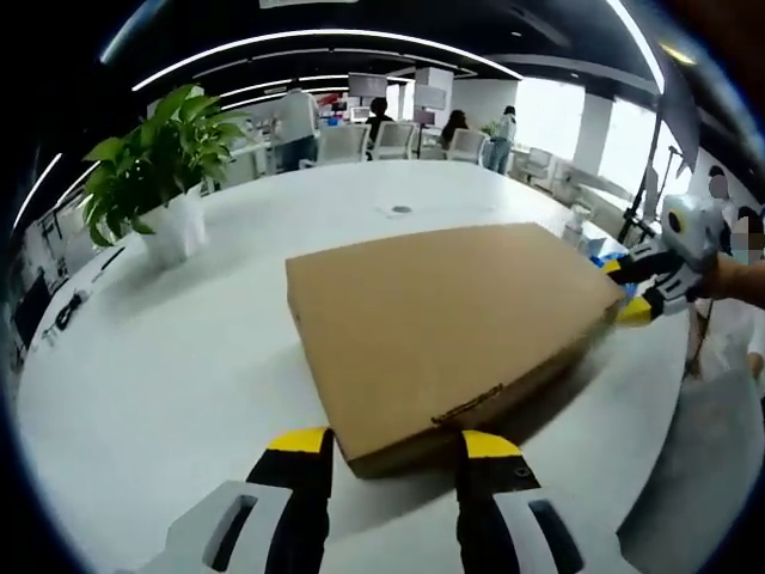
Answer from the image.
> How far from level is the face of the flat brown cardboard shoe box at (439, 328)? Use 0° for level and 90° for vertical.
1 degree
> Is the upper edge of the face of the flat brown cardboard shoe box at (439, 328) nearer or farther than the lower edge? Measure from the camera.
Farther
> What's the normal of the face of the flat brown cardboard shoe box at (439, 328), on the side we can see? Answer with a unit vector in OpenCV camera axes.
(0.02, -0.77, -0.64)
